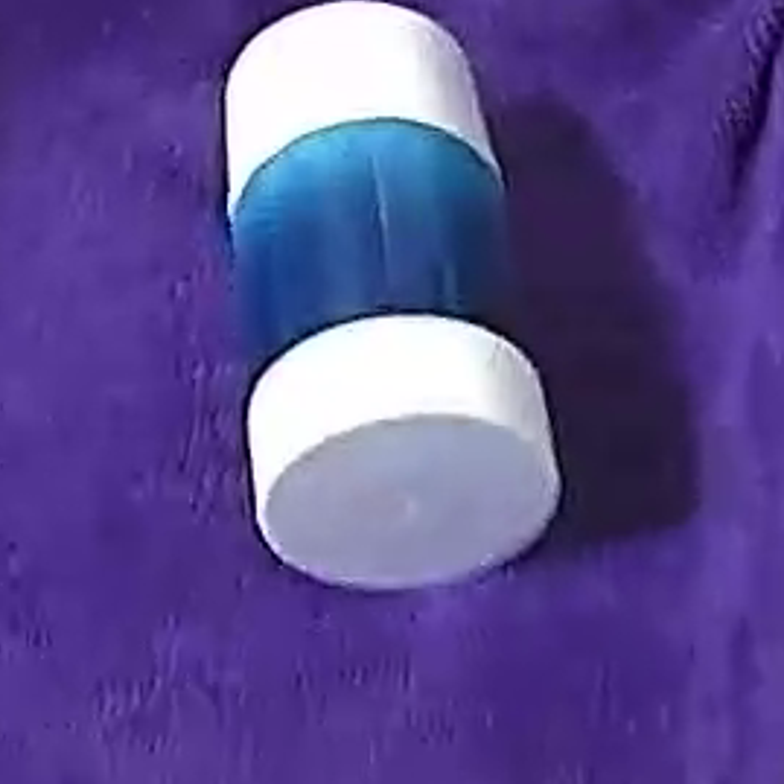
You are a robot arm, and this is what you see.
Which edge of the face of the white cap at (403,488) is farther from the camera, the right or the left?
Right
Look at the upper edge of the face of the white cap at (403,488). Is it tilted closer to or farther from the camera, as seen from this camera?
Closer
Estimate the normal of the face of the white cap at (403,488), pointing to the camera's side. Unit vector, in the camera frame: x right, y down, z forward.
(0.10, 0.75, -0.65)
